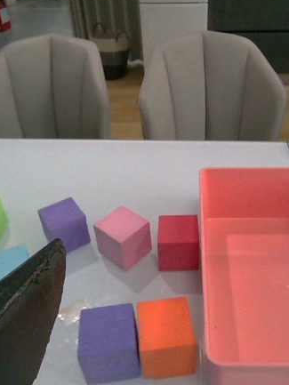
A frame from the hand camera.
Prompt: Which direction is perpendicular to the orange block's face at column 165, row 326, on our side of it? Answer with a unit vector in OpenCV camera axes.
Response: x=-0.07, y=-0.77, z=-0.63

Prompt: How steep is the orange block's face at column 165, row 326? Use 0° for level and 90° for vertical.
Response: 5°.

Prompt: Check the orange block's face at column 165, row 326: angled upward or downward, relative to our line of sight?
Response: Up.

